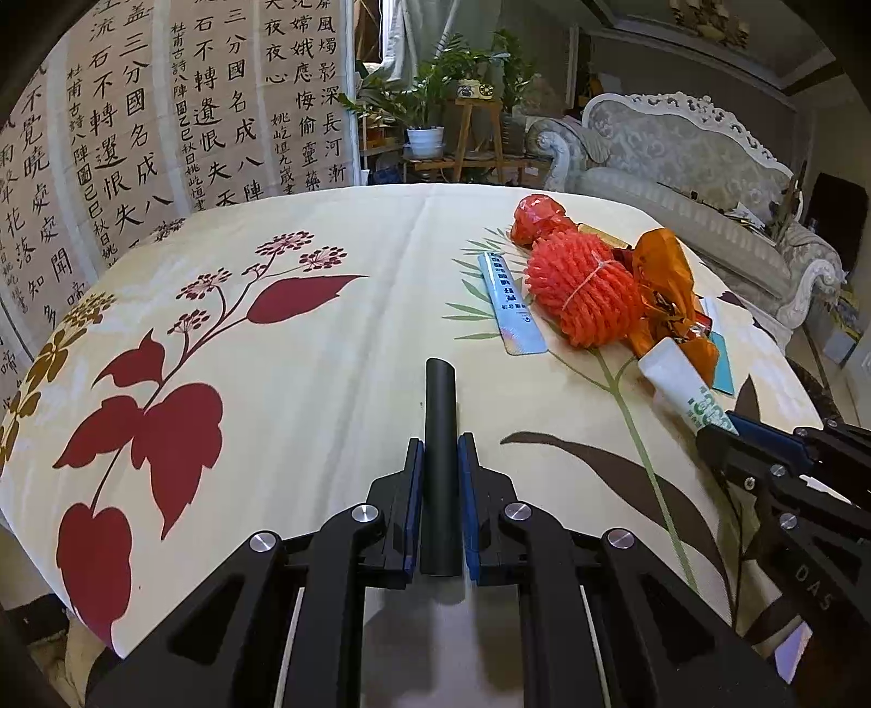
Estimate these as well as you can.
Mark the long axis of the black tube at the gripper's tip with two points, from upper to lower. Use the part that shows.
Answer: x=439, y=358 and x=442, y=576
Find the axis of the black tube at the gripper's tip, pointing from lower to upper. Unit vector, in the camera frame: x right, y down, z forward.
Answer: [0.00, -0.71, 0.71]
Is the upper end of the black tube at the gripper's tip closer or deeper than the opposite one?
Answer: Deeper.
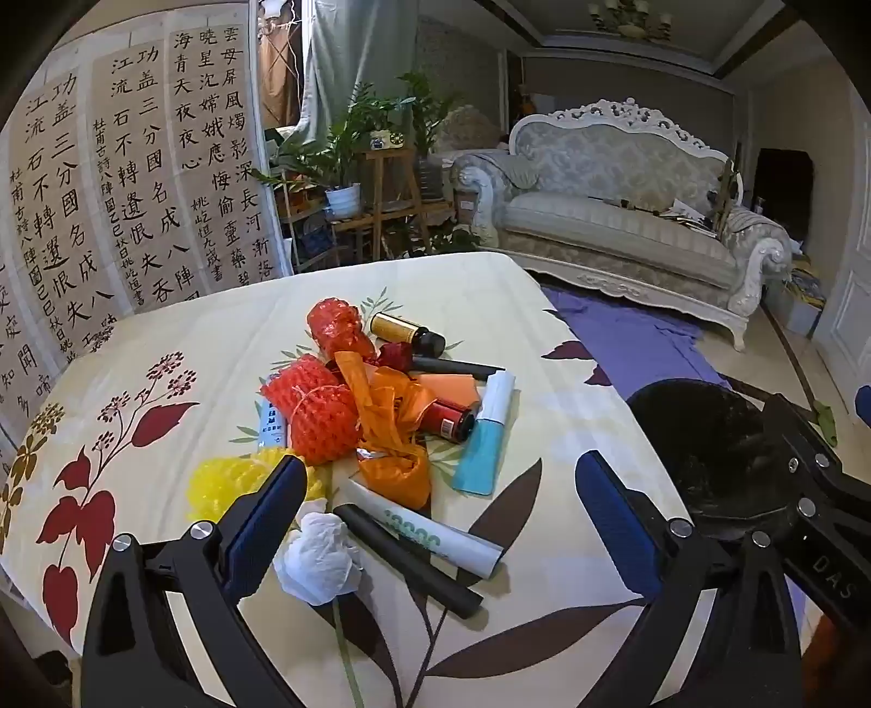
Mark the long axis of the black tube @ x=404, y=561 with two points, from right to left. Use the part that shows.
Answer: x=475, y=612 and x=338, y=504
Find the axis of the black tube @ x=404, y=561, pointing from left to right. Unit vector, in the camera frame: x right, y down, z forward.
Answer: [0.77, 0.37, -0.52]
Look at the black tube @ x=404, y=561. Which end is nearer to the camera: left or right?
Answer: Right.
